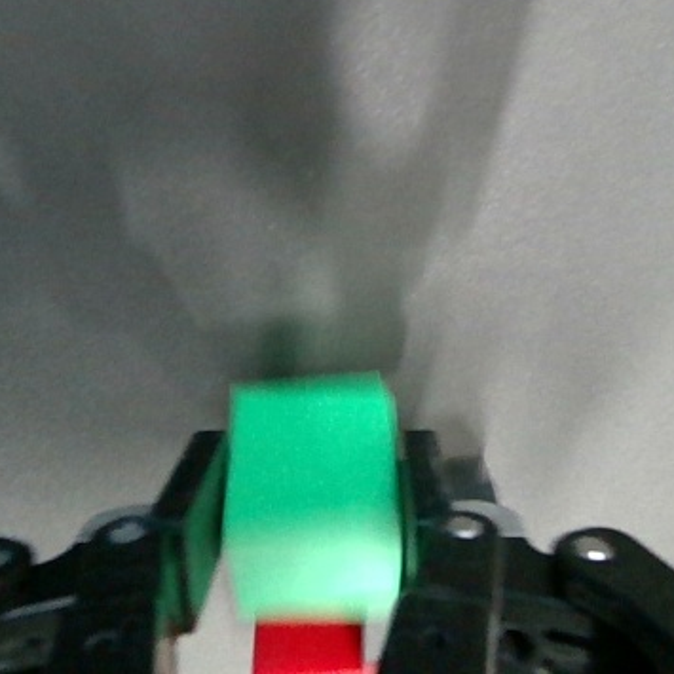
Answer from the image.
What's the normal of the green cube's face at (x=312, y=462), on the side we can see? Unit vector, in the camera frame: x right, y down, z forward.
(0.01, -0.70, -0.71)
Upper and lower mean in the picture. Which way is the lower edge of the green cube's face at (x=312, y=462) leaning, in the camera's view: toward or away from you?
Toward me
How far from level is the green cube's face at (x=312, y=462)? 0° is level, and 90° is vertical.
88°
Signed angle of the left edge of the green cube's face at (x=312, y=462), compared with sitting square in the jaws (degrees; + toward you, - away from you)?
3
